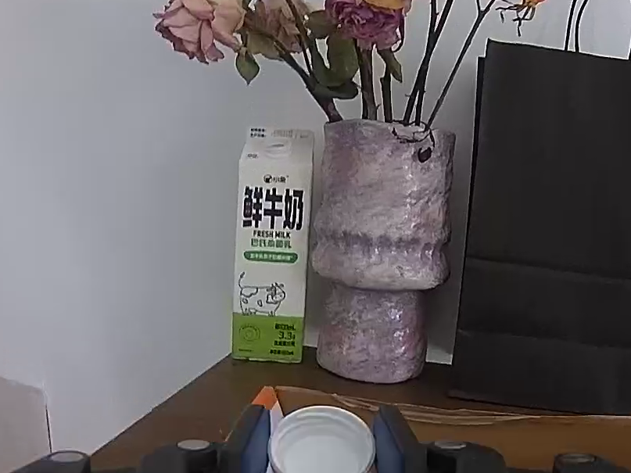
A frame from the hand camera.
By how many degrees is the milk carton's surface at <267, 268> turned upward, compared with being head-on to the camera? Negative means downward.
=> -9
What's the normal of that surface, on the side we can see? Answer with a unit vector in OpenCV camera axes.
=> [-0.02, 0.09, -1.00]
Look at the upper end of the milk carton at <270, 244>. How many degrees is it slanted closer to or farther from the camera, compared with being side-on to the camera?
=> 6 degrees closer to the camera
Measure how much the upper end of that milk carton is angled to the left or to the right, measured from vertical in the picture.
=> 3 degrees to the right
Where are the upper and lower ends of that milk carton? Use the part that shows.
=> <277, 128> and <265, 361>
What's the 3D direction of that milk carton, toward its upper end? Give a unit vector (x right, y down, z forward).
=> [0.06, -0.99, -0.09]
